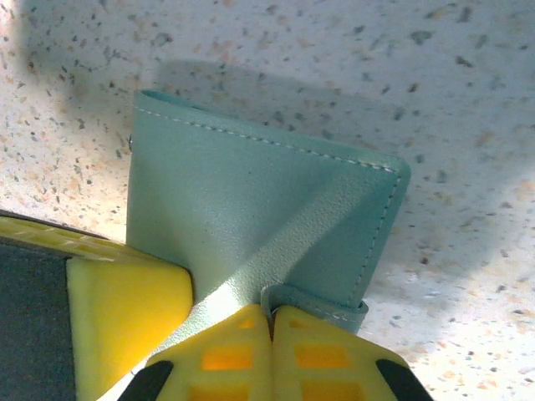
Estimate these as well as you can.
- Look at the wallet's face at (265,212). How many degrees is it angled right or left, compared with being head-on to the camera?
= 18° left
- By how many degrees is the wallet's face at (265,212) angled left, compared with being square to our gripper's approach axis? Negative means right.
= 16
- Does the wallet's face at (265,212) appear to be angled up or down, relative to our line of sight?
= Down
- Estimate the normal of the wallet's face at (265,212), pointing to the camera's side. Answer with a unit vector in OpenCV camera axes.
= [-0.28, 0.24, -0.93]
